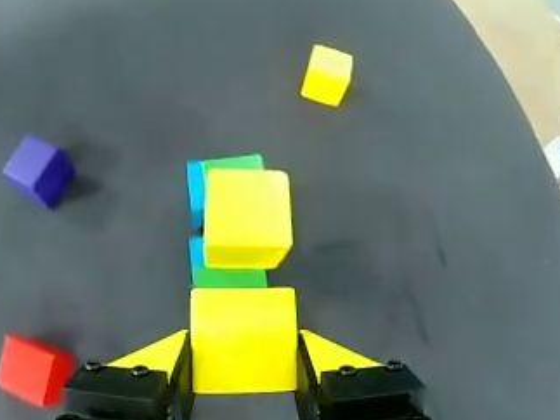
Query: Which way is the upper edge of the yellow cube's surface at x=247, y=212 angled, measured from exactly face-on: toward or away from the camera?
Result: away
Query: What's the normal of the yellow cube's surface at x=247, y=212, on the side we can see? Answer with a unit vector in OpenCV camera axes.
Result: [0.17, -0.39, -0.91]
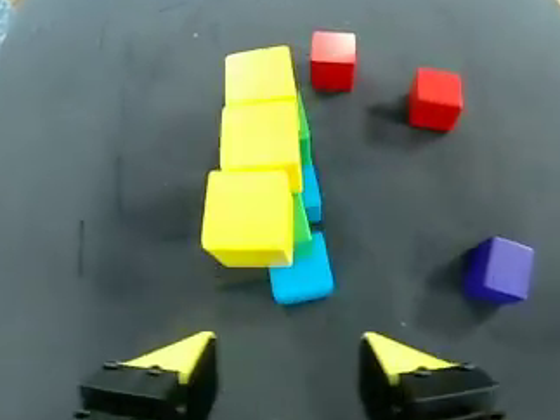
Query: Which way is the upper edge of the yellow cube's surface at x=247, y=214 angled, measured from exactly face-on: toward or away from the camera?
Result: away
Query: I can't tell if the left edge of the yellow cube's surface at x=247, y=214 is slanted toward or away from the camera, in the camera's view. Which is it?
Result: away
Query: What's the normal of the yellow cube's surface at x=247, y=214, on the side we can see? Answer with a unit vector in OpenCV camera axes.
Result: [-0.07, -0.32, -0.94]
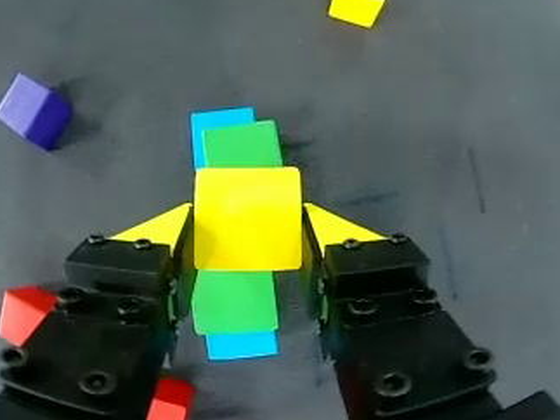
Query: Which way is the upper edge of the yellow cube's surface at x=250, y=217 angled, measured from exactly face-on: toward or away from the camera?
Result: away
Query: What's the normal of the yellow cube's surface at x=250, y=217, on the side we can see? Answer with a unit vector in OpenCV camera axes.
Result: [0.10, -0.21, -0.97]
